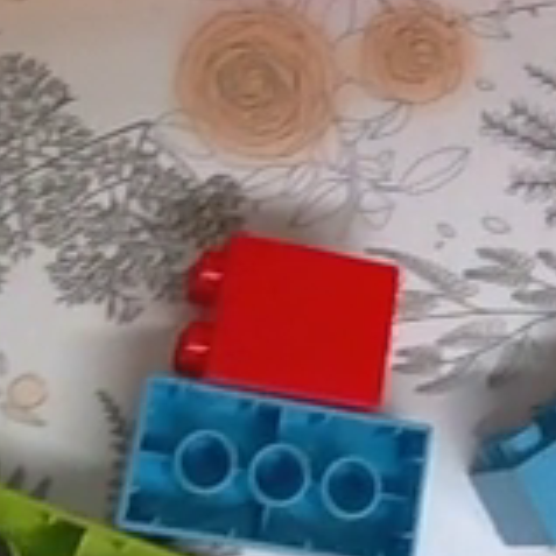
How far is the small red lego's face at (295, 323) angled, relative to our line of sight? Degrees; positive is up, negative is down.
8

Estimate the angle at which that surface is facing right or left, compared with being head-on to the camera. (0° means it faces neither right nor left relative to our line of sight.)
11 deg right

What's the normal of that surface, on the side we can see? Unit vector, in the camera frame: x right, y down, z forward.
x=0.18, y=-0.17, z=-0.97

